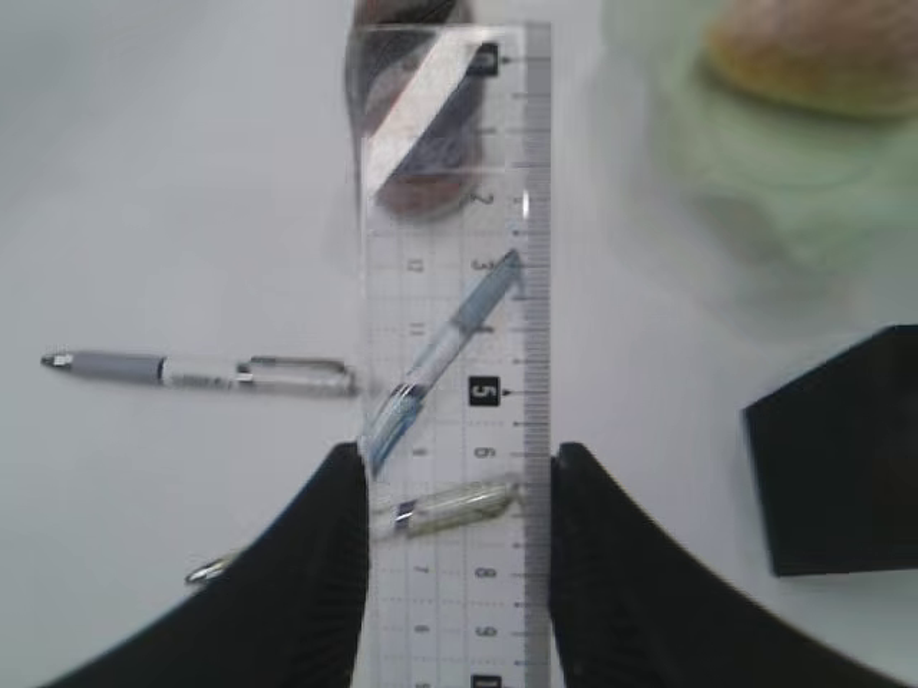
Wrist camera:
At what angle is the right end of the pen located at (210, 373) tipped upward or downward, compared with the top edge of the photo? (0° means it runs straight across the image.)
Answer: 3° downward.
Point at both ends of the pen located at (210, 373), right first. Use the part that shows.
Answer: (357, 381) and (41, 363)
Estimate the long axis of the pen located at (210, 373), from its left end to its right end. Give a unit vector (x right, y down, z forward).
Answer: (1.00, 0.06, -0.01)
